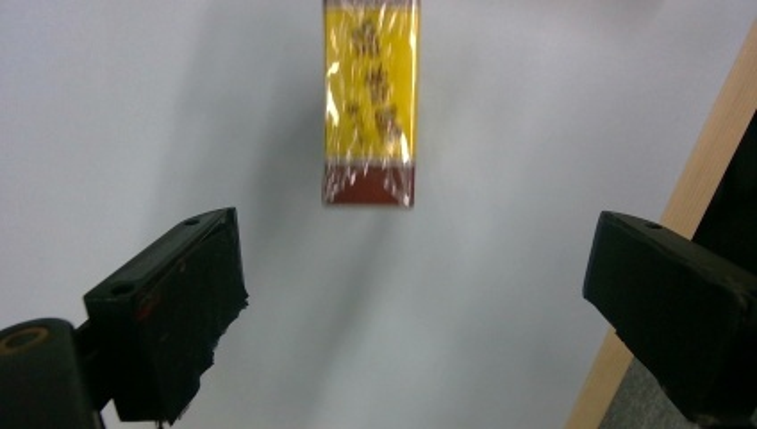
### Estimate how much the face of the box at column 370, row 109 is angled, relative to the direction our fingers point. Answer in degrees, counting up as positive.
8

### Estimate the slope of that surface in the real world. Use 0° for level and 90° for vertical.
1 deg

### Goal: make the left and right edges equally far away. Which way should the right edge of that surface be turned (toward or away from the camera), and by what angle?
turn it 3 deg away from the camera

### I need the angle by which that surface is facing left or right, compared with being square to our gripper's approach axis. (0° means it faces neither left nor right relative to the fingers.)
2 deg left

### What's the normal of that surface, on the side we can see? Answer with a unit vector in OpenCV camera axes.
x=-0.04, y=0.17, z=-0.99

